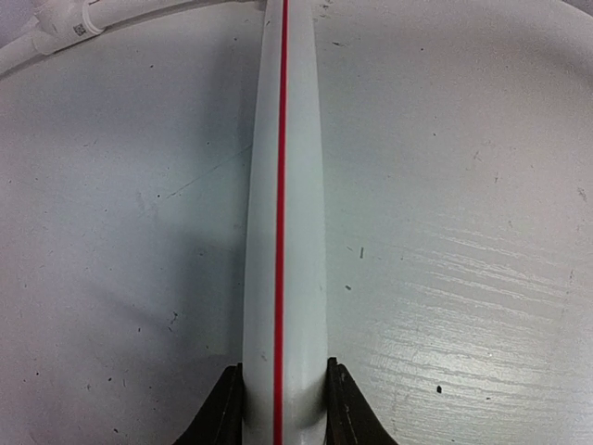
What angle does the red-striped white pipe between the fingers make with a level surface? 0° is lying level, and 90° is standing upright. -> 3 degrees.
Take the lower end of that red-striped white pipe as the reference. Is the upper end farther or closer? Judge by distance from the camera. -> Farther.
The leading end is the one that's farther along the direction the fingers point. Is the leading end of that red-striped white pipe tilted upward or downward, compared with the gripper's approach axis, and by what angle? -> 41 degrees upward.
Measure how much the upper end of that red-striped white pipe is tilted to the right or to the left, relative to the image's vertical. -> 1 degree to the right.
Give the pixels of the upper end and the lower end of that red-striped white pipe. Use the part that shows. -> (x=290, y=0) and (x=284, y=444)
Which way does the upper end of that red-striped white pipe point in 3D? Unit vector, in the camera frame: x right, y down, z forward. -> (0.00, -0.92, 0.39)
